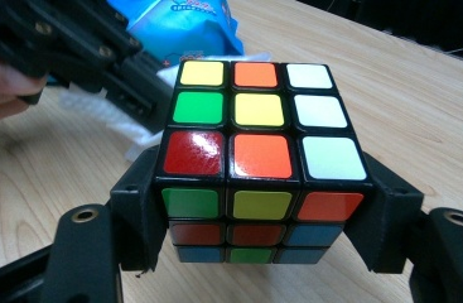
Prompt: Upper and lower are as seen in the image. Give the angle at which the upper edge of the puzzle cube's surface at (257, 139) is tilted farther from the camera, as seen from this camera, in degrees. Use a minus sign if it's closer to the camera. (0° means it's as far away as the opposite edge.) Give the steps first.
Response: Normal (right, down, forward): (0.05, -0.60, -0.80)
Result: 40

